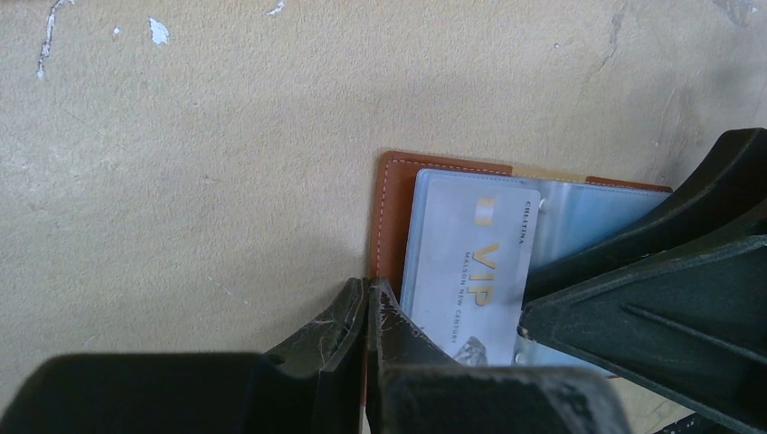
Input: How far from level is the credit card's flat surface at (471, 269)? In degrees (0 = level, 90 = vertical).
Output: 3°.
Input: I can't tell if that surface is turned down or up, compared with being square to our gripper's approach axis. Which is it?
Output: Up.
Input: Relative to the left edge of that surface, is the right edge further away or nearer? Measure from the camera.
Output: Further away.
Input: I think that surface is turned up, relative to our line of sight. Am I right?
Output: No.
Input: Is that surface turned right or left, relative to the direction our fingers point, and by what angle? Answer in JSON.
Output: {"direction": "right", "degrees": 21}
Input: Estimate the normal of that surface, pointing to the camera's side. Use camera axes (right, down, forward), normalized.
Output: [0.29, 0.17, -0.94]
